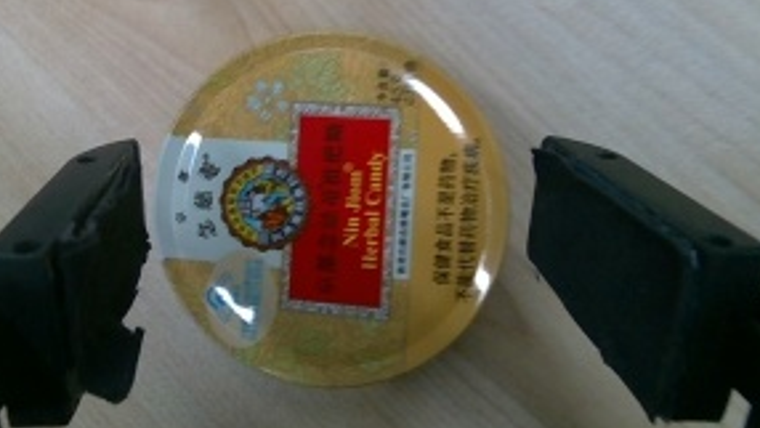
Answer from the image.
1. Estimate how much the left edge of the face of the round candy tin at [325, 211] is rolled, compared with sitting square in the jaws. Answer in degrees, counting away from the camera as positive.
9
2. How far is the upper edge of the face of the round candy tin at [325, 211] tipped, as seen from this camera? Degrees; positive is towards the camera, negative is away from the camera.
4
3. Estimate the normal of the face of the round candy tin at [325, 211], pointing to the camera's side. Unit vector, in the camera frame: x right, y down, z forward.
[0.01, 0.08, -1.00]
